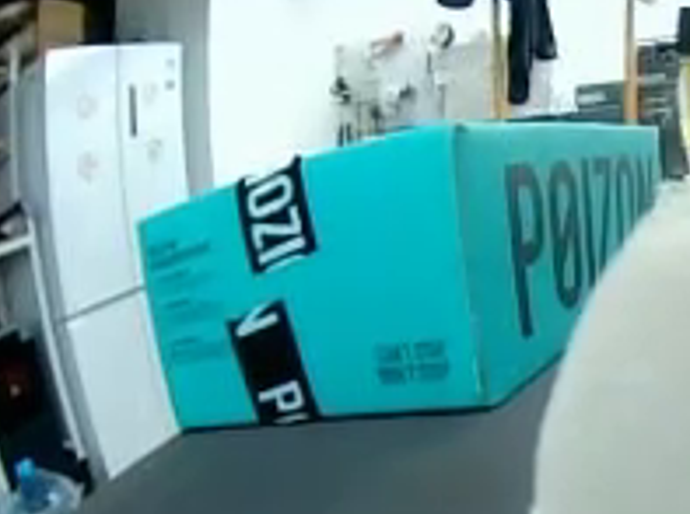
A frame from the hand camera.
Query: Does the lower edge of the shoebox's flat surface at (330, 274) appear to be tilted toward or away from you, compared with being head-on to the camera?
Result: Away from me.
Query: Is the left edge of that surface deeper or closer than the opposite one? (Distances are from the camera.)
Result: Deeper.
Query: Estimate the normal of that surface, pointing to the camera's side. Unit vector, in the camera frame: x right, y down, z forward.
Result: (-0.59, 0.18, -0.79)
